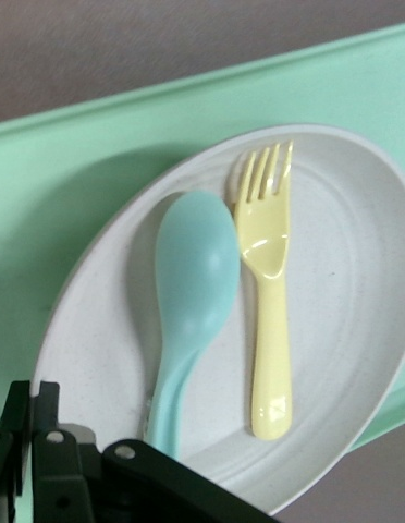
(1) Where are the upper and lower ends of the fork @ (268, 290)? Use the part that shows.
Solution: (260, 145) and (275, 441)
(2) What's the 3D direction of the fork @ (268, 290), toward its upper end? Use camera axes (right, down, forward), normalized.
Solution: x=-0.10, y=-0.90, z=-0.43
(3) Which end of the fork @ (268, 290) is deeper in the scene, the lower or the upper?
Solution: lower
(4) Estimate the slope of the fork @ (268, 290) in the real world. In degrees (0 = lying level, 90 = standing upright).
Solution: 0°
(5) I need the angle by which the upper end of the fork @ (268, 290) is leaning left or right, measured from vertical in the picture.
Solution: 3° left
